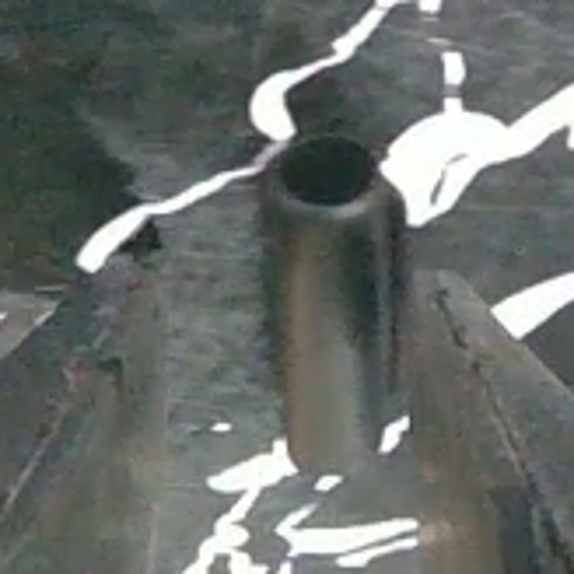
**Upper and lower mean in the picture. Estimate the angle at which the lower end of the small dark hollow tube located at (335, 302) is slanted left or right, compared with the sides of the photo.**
right by 3 degrees

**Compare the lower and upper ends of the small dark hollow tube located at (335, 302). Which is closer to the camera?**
upper

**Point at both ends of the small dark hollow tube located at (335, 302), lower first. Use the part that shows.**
(342, 474) and (327, 134)

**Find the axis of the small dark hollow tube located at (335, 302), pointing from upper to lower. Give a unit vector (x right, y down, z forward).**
x=0.05, y=0.64, z=0.77

